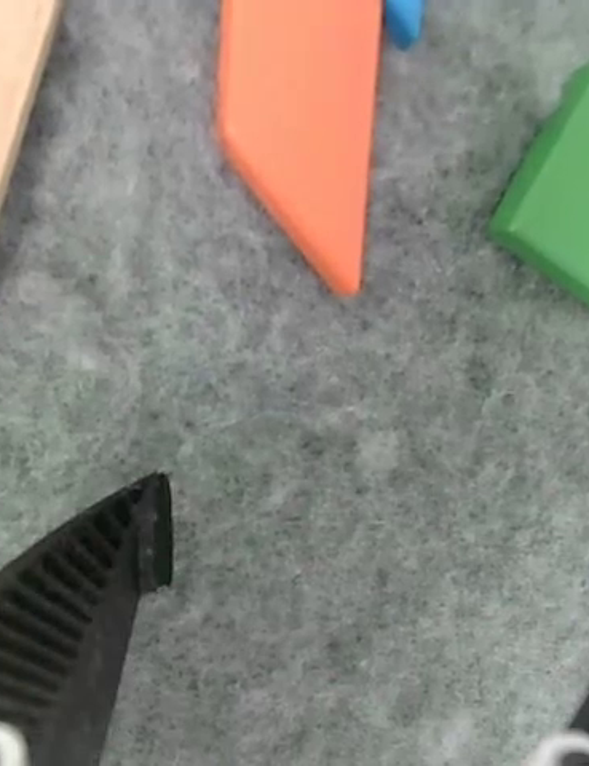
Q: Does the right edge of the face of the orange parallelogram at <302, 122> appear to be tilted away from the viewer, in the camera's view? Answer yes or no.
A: yes
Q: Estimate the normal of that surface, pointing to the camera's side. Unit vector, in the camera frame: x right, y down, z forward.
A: [0.33, 0.12, -0.94]
